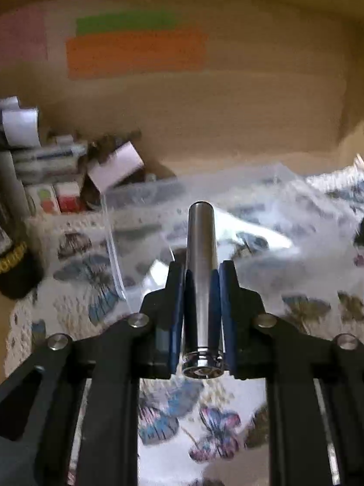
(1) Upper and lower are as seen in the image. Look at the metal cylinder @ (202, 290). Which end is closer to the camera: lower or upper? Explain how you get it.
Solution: Ends: upper (202, 201); lower (201, 378)
Axis, lower to upper (right, down, forward): [0.05, -0.82, 0.57]
Result: Lower
